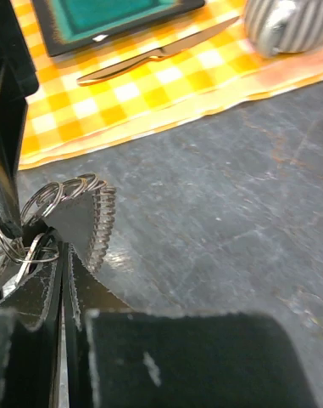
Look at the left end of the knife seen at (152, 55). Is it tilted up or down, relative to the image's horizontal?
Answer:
down
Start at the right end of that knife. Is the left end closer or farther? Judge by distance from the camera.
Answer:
closer
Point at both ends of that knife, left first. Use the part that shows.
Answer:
(78, 84) and (239, 21)
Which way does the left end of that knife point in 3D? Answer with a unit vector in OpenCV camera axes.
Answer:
[-0.91, 0.35, -0.21]
